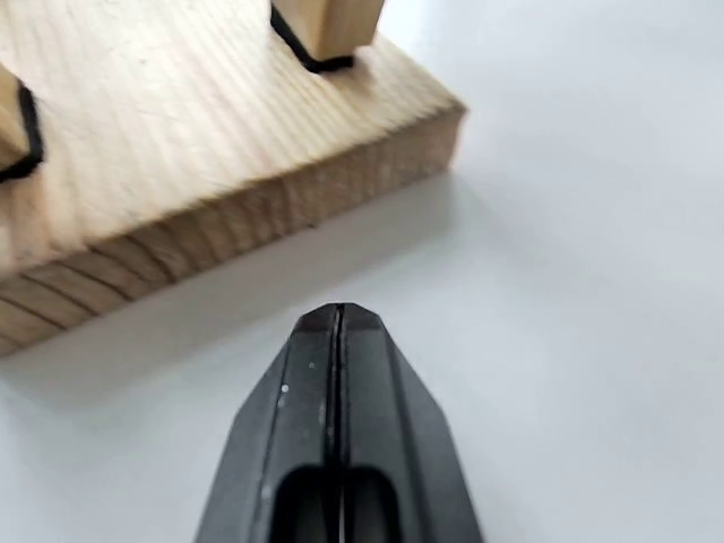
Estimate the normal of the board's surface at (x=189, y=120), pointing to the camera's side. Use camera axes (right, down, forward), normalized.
x=0.07, y=-0.52, z=-0.85
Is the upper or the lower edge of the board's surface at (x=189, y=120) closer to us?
the lower edge
